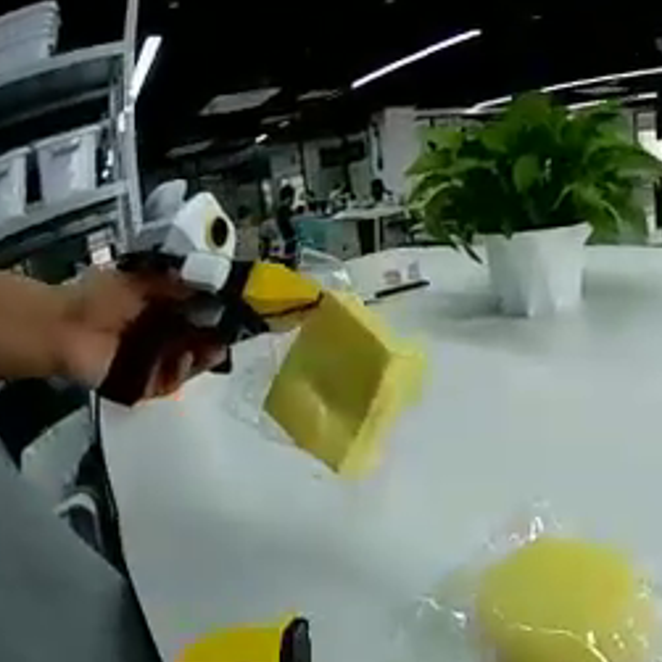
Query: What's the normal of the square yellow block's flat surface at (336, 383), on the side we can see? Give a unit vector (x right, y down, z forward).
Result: x=-0.60, y=-0.31, z=-0.73
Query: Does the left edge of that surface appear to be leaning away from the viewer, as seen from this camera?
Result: yes
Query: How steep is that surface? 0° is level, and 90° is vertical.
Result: 53 degrees
